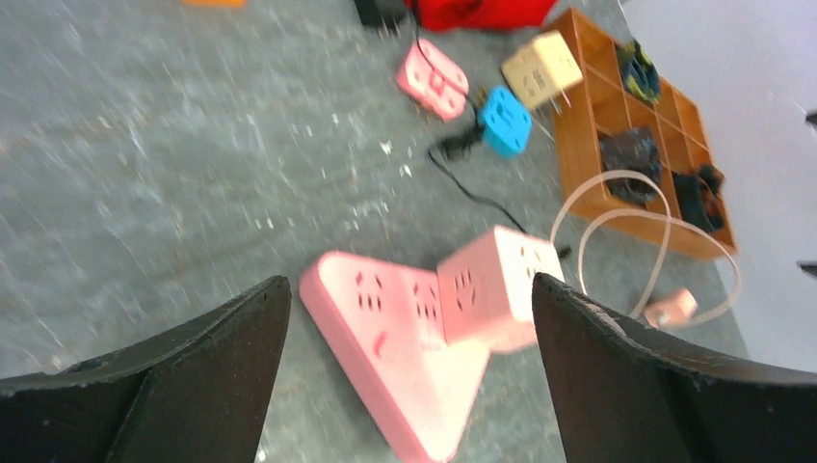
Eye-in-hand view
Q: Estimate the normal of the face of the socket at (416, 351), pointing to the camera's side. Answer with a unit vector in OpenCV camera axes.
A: (0.55, -0.46, -0.70)
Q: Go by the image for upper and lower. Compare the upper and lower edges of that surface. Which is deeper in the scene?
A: upper
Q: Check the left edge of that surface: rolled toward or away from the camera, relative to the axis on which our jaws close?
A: toward
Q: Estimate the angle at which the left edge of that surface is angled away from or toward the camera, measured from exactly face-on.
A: toward by 36 deg
